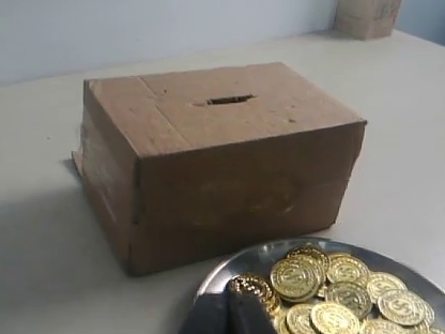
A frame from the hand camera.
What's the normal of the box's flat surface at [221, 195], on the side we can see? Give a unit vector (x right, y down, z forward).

x=0.46, y=0.51, z=-0.73

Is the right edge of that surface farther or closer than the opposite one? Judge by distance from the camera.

Farther.

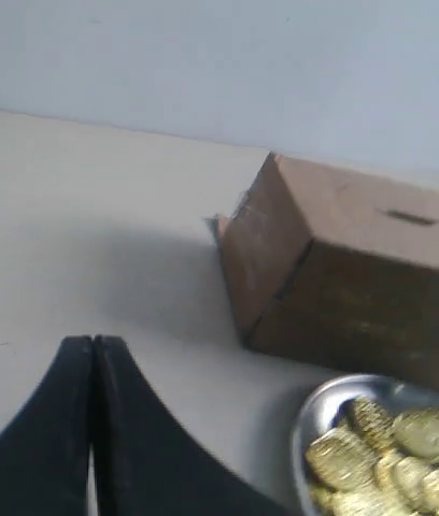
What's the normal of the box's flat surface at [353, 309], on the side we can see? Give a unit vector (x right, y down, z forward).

x=0.16, y=0.59, z=-0.79

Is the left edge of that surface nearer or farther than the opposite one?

Nearer.

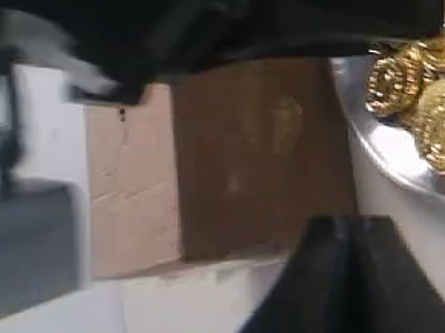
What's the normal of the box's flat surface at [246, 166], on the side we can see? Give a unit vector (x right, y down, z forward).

x=0.45, y=-0.19, z=-0.87

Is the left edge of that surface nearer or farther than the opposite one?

Nearer.

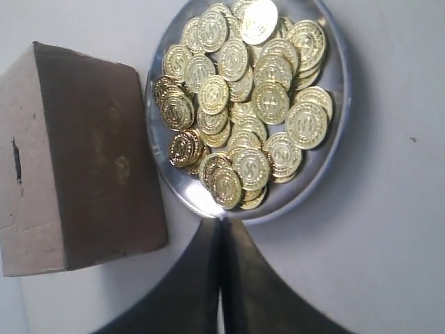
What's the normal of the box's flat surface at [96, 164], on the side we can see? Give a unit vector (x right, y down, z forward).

x=0.75, y=-0.25, z=-0.62

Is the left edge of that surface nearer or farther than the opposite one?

Nearer.

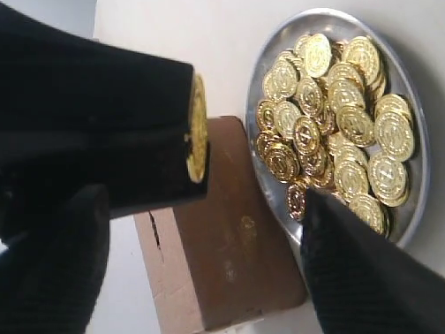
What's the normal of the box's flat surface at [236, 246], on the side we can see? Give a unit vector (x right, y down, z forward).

x=0.37, y=-0.42, z=-0.83

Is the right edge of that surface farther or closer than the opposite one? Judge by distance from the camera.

Farther.

